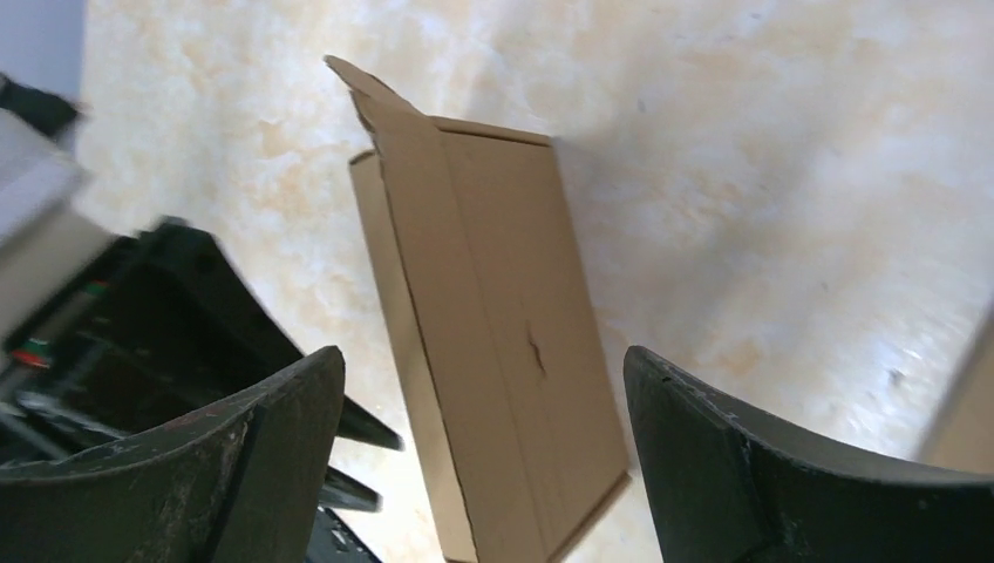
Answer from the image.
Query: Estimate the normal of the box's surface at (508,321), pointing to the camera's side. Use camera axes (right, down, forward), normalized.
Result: [0.77, -0.19, -0.61]
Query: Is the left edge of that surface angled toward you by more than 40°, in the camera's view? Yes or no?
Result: Yes
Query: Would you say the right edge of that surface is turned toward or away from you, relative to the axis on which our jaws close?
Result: Away
